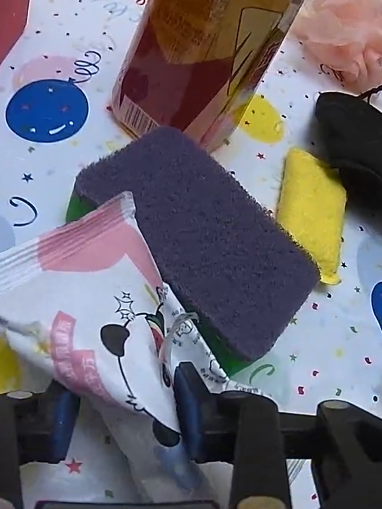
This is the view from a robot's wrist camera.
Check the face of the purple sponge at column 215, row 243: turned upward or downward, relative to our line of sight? upward
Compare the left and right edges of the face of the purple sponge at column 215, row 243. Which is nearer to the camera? the left edge
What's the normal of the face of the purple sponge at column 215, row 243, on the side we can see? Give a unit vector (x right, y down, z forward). x=0.38, y=-0.47, z=-0.80
